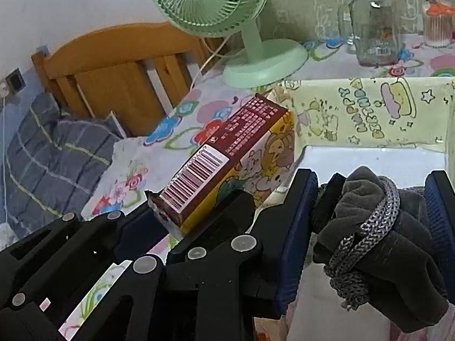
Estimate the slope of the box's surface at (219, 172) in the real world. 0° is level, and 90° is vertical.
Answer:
25°
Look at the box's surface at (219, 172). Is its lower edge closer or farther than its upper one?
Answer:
closer
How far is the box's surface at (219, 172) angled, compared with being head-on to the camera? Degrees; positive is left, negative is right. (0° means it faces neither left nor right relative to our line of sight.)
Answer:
12
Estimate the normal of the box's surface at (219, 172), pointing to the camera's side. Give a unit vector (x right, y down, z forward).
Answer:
(-0.17, -0.43, -0.88)
